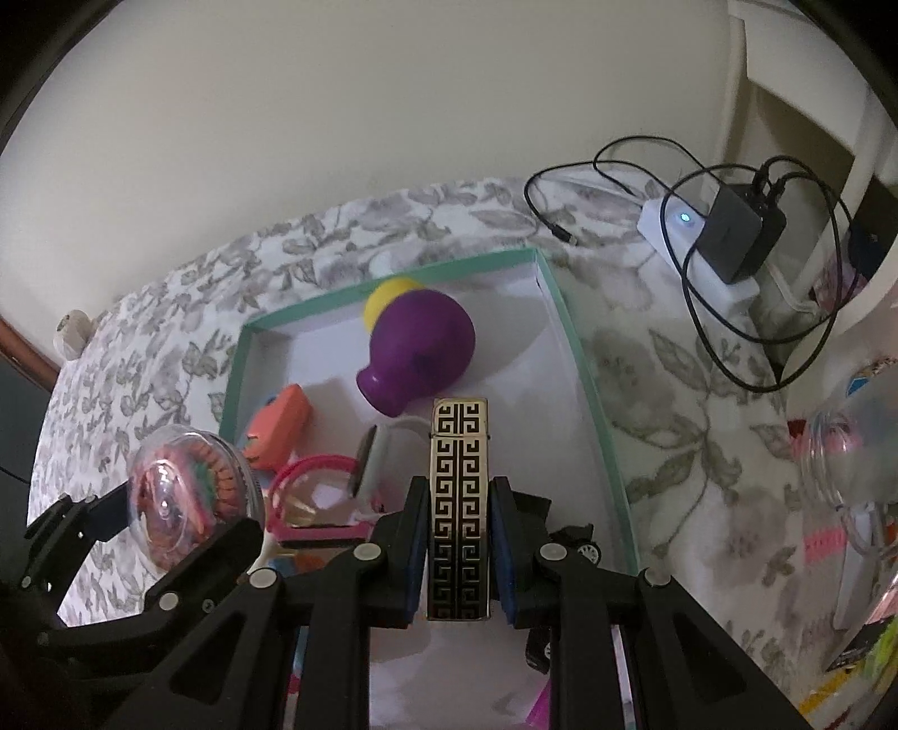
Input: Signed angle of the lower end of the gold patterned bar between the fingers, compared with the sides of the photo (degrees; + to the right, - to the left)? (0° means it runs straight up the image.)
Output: -2
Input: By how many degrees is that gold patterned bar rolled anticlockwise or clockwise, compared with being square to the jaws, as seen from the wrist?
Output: 2° clockwise
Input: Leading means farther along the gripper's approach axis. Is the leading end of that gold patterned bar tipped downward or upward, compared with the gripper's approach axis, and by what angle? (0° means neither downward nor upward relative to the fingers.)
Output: 48° up
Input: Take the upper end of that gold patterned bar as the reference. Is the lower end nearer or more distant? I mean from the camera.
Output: nearer
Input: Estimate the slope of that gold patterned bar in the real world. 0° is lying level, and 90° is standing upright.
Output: 1°
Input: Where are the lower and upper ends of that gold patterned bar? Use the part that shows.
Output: [454, 621] and [460, 398]
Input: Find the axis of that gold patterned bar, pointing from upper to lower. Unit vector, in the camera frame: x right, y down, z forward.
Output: [-0.04, 0.85, -0.53]
